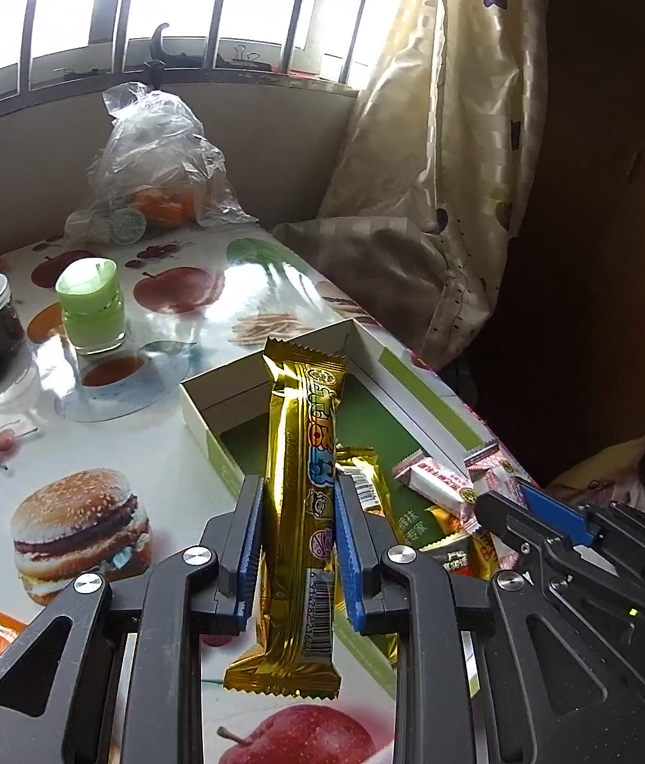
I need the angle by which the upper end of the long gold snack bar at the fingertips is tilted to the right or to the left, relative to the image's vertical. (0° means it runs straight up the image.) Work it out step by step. Ends: upper [305, 340]; lower [290, 698]
Result: right by 2°
